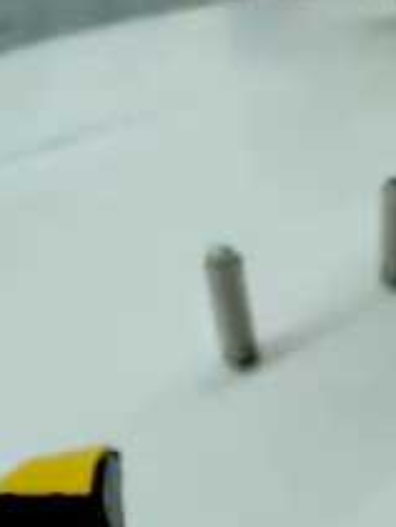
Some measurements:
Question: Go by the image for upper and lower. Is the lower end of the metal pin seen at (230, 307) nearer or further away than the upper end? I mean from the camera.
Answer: further away

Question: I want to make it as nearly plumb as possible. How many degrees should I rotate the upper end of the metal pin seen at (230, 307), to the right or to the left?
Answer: turn it 2 degrees left

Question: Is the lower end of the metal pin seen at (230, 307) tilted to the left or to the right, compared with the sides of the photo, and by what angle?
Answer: 11 degrees right

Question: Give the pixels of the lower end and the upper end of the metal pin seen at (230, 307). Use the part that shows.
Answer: (243, 368) and (220, 246)

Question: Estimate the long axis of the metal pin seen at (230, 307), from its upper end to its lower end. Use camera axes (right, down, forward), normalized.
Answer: (0.16, 0.80, 0.58)

